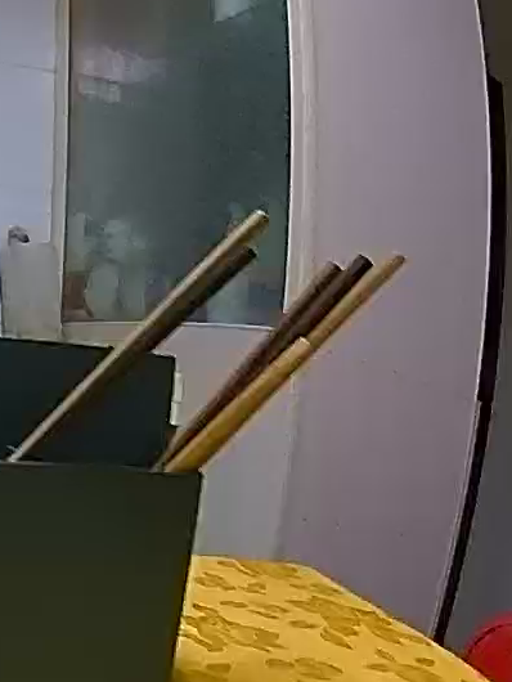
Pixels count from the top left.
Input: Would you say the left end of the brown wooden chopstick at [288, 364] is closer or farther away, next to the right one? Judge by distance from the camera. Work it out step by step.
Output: Ends: left [173, 478]; right [402, 255]
Axis, right to left (right, down, forward): [-0.68, 0.69, -0.27]
Result: Closer.
